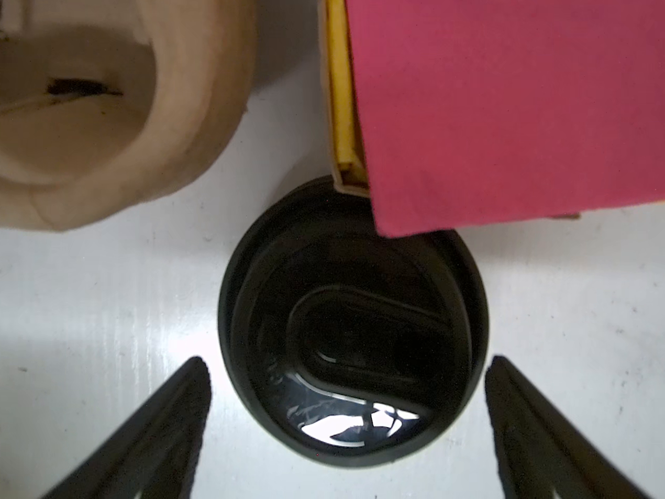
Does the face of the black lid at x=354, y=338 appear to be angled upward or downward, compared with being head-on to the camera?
Downward

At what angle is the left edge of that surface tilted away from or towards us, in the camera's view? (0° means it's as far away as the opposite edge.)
Away from us by 5°

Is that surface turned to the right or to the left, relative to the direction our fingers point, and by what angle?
To the left by 6°

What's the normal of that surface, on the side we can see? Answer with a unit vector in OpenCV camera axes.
x=-0.13, y=0.26, z=-0.96

